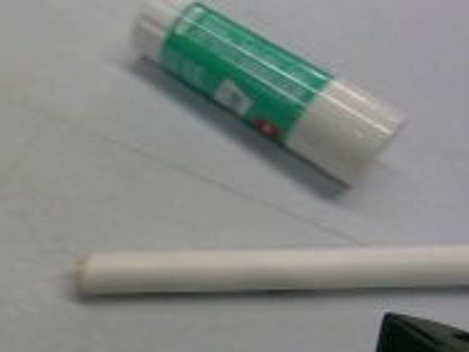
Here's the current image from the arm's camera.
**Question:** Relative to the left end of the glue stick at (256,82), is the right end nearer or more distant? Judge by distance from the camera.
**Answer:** nearer

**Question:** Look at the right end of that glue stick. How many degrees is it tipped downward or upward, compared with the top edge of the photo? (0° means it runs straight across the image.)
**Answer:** 28 degrees down

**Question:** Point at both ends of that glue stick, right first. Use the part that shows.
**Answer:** (383,149) and (136,20)

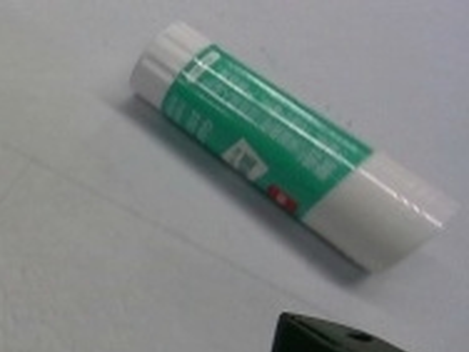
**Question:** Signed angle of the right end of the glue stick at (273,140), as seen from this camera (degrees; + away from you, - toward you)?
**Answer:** -8

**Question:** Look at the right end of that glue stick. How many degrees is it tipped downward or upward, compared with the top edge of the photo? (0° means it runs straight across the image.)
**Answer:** 36 degrees down

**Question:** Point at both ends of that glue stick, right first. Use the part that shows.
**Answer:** (422,246) and (144,48)

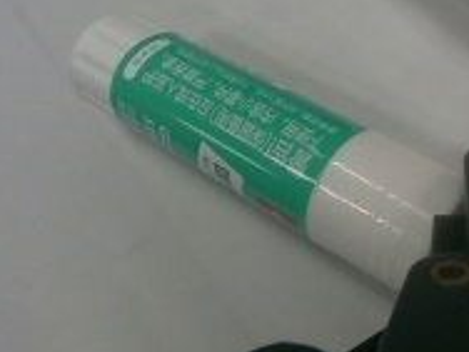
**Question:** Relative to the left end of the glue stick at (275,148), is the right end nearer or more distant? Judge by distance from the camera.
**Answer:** nearer

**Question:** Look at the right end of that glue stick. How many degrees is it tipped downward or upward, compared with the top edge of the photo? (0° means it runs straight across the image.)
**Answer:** 29 degrees down

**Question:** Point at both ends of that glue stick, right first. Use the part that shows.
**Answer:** (438,238) and (79,40)

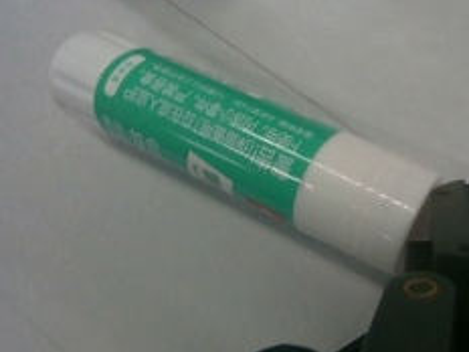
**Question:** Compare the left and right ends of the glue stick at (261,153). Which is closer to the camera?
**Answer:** right

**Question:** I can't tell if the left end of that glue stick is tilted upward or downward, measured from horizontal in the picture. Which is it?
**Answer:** up

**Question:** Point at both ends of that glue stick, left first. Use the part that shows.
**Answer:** (56,53) and (415,229)

